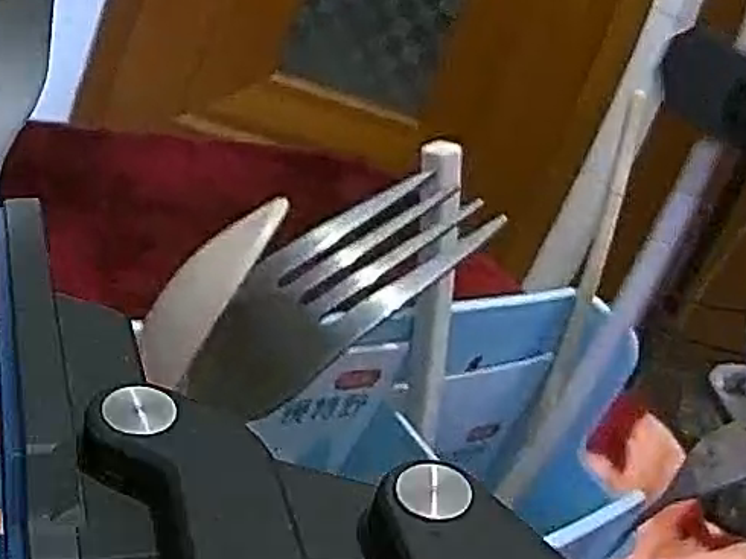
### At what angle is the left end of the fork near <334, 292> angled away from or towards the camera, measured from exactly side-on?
towards by 37 degrees

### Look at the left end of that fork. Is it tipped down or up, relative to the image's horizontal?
down

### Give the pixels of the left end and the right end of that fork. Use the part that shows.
<194, 401> and <467, 175>

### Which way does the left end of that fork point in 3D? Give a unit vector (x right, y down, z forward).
(-0.61, 0.51, -0.61)

